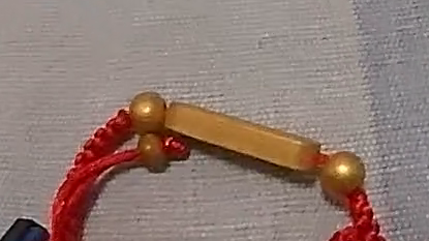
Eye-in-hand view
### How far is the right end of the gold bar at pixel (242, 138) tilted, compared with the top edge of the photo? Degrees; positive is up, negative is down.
-17

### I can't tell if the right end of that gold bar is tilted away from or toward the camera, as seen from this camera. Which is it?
toward

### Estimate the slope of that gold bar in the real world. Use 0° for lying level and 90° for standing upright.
5 deg

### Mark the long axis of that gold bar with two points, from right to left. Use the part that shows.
(319, 161) and (165, 113)

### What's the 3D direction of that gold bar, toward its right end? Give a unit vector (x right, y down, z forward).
(0.89, 0.27, -0.37)

